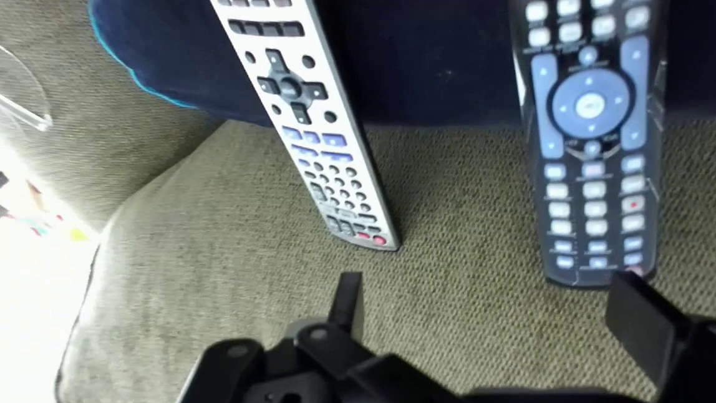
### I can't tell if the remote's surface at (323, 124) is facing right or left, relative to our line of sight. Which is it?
left

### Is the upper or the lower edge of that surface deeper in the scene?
the lower edge

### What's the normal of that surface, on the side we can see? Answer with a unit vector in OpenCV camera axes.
[-0.39, 0.70, -0.59]

